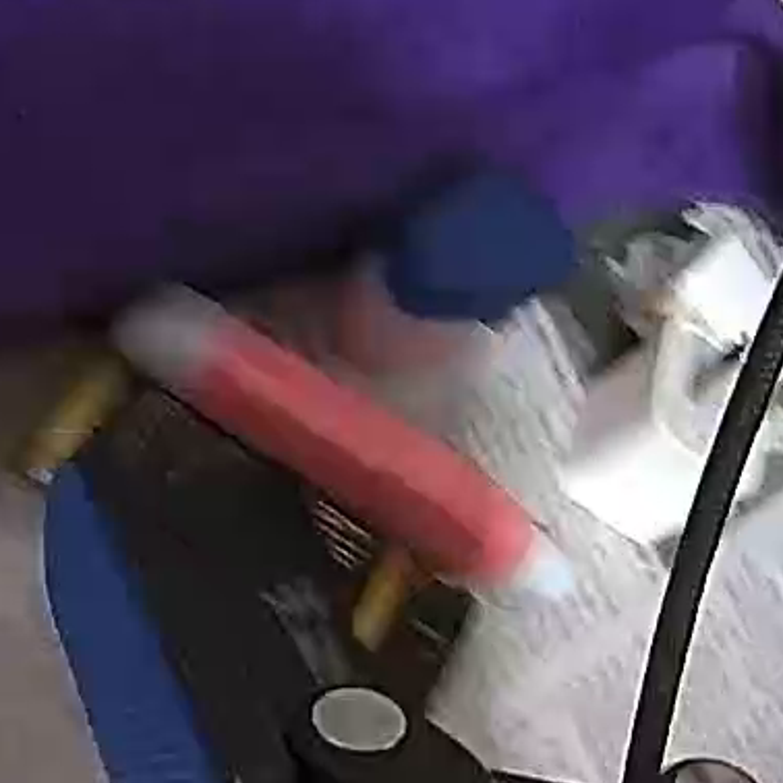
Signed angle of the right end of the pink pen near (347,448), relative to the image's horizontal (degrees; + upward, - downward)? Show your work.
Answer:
Ends: right (559,596); left (131,299)
Result: -35
